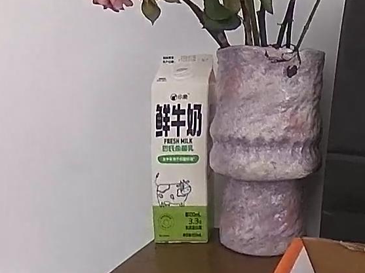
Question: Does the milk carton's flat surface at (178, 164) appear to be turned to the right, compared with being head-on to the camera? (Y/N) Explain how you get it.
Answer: Normal (right, down, forward): x=-0.21, y=0.11, z=-0.97
Result: N

